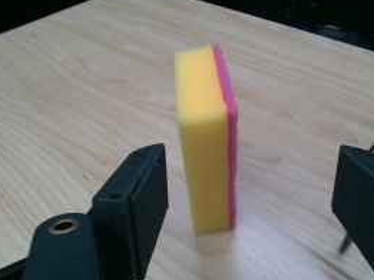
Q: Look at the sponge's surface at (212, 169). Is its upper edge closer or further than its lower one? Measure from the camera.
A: Closer
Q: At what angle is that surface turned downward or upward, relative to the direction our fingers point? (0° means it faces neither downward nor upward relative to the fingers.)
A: Downward by 29 degrees
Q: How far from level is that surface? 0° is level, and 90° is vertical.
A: 90 degrees
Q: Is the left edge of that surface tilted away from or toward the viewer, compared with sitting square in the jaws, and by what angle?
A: Toward the viewer by 7 degrees
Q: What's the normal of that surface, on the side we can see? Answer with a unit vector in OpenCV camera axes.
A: [0.03, 0.69, -0.72]
